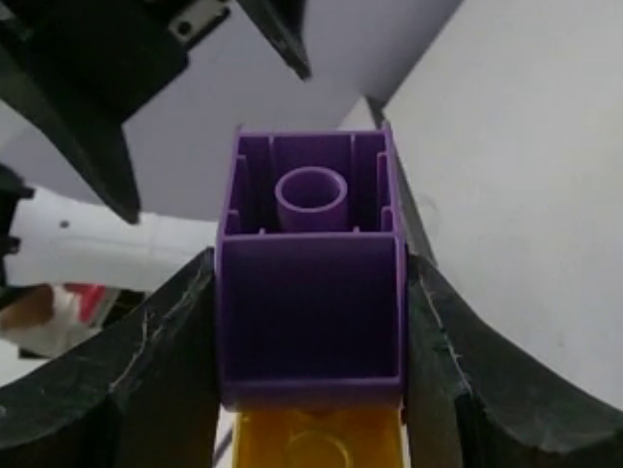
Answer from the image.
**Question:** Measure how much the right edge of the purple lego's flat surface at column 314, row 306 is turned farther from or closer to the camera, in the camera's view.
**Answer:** 2 deg closer to the camera

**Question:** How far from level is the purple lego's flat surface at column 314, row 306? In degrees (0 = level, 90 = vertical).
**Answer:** 67 deg

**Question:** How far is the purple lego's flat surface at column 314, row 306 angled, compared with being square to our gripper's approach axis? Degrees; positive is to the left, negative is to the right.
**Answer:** -2

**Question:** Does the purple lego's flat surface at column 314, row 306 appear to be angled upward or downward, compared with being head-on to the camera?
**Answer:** downward

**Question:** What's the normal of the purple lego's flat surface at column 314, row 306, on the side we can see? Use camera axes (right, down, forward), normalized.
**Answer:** x=-0.03, y=0.19, z=-0.98

